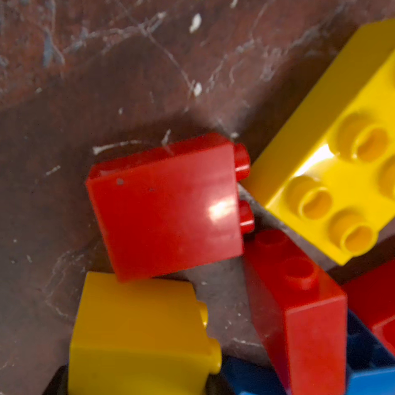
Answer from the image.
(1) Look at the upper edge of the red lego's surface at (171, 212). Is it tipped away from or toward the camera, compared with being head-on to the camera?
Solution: Toward.
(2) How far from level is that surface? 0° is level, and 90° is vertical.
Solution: 2°.
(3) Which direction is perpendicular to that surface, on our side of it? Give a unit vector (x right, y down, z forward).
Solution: [0.20, 0.33, -0.92]
